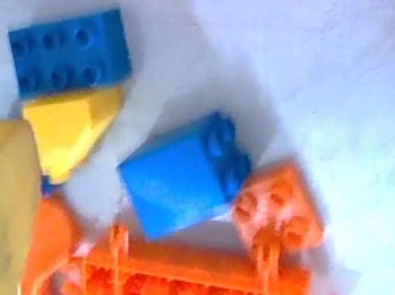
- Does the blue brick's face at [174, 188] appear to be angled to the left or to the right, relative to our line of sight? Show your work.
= Normal (right, down, forward): (-0.31, 0.36, -0.88)
Result: Left.
